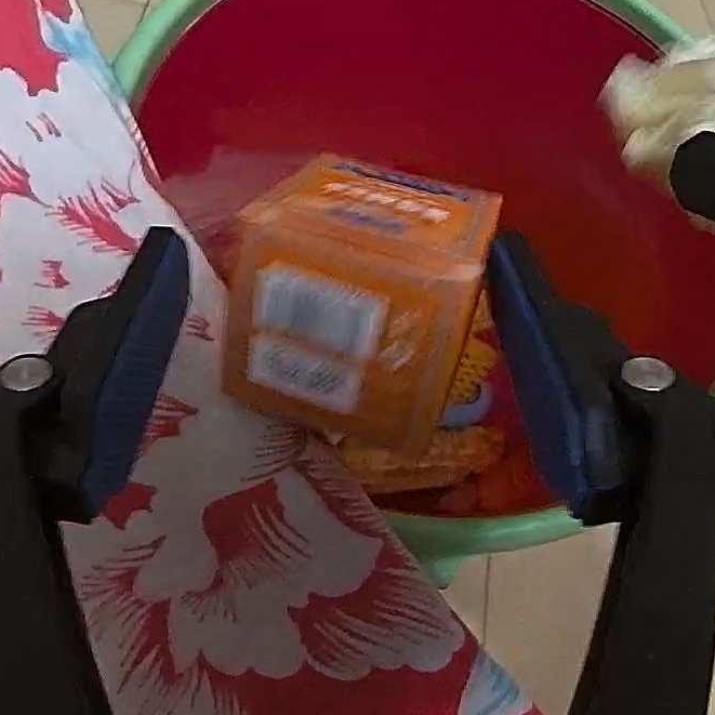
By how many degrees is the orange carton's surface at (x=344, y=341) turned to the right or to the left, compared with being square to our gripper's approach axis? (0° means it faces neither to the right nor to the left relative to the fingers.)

left by 19°

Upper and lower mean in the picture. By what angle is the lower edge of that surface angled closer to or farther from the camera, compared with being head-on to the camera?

farther by 30°

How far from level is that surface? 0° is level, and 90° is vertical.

54°

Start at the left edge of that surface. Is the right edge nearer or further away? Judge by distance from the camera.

nearer

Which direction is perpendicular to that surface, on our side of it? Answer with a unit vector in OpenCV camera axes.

x=-0.29, y=0.49, z=-0.82

